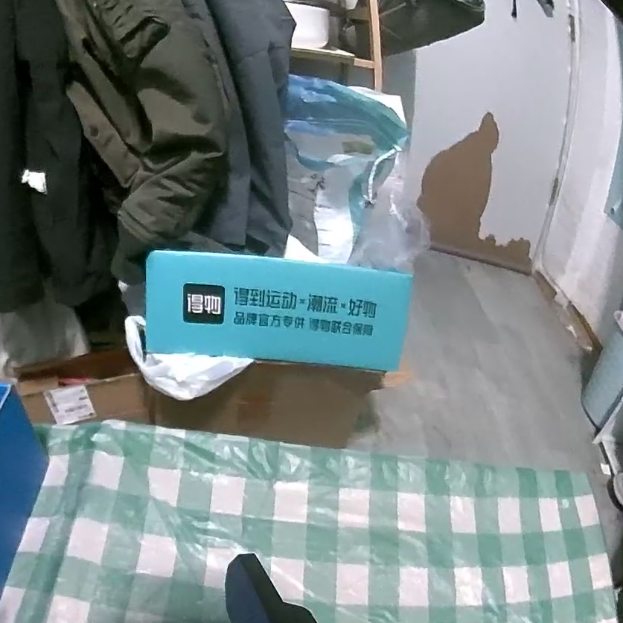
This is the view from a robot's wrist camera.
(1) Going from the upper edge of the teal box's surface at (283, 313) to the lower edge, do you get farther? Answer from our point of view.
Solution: Yes.
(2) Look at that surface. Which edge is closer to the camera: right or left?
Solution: Left.
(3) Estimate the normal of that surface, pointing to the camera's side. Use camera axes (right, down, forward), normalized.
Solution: x=0.20, y=0.28, z=-0.94
